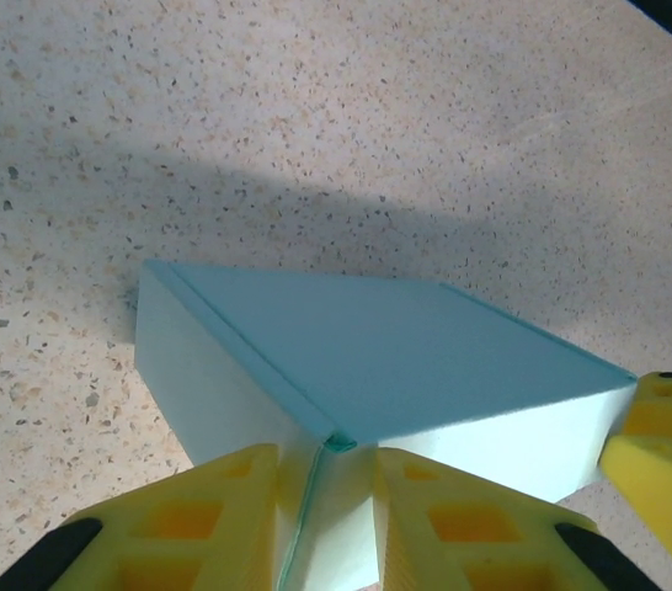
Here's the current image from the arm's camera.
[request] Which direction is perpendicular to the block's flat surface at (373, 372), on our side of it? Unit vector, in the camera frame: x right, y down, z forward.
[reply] (0.26, -0.93, -0.27)
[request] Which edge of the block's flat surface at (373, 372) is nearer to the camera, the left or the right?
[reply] Left
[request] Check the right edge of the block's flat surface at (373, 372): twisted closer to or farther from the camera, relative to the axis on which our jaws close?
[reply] Farther
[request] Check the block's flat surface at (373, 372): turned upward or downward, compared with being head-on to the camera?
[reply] Up
